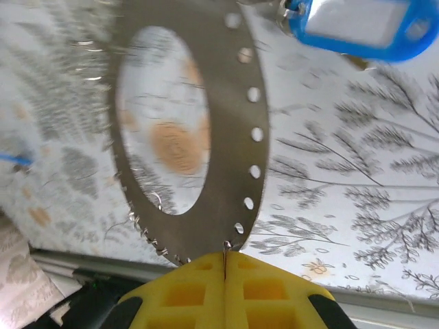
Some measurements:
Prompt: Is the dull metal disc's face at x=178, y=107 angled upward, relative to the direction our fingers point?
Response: no

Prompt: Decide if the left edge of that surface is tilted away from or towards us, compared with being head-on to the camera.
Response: away from us

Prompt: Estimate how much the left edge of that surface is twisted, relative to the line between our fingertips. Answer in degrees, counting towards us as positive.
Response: -31

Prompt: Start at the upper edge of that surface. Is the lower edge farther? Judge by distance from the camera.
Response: yes

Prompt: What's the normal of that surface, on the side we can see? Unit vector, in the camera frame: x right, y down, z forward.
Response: [-0.51, 0.48, -0.71]

